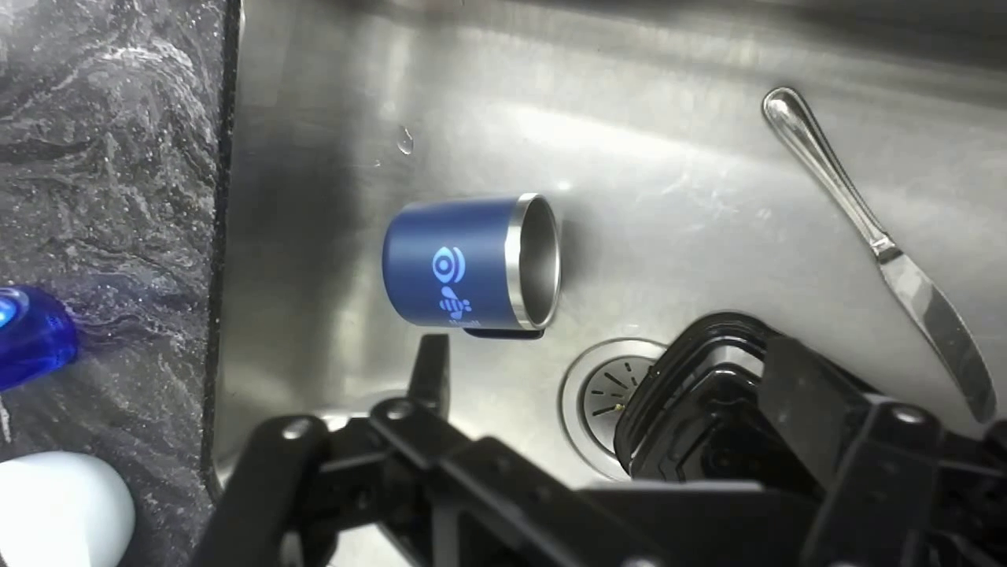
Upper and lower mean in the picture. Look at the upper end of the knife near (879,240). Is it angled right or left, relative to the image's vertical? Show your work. Ends: upper (770,90); lower (1005,415)
Result: Left.
